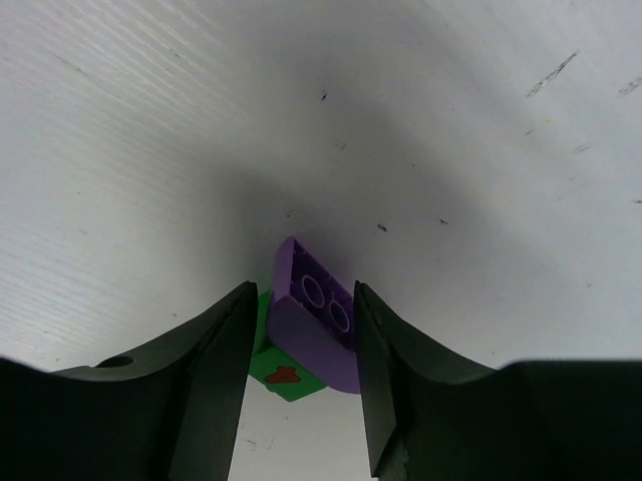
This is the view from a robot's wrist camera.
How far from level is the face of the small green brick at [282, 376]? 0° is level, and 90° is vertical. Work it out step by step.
Normal (right, down, forward): x=0.00, y=0.60, z=-0.80
Up: x=0.00, y=0.60, z=-0.80
Result: 0 deg
